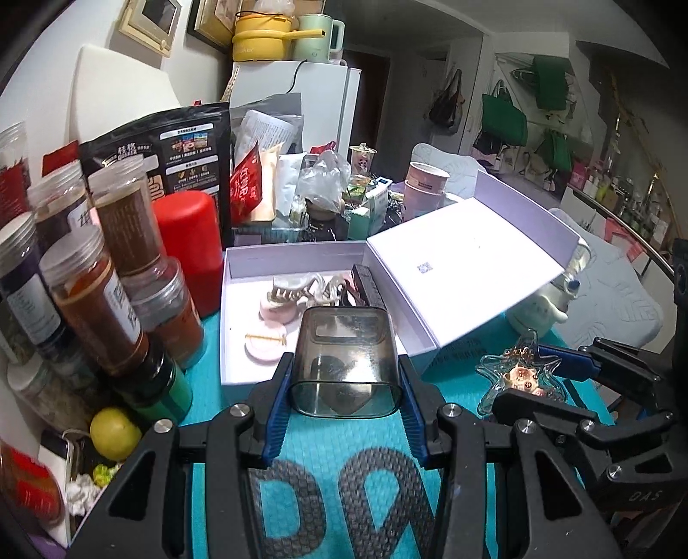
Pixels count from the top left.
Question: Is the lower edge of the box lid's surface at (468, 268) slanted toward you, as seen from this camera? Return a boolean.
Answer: True

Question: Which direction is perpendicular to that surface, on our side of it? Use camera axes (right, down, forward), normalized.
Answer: x=-0.27, y=-0.67, z=-0.69

